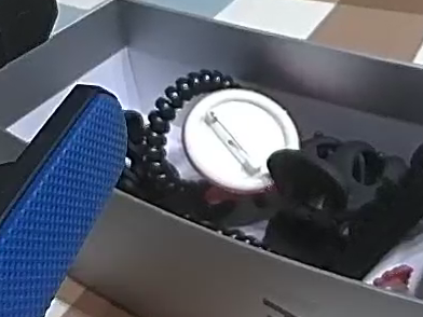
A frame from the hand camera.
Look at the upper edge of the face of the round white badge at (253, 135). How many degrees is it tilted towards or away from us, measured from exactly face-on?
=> Away by 30°
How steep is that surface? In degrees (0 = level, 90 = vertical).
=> 28°
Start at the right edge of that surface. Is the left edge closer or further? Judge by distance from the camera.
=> Closer
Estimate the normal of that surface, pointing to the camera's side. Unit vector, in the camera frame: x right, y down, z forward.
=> (0.10, -0.46, -0.88)
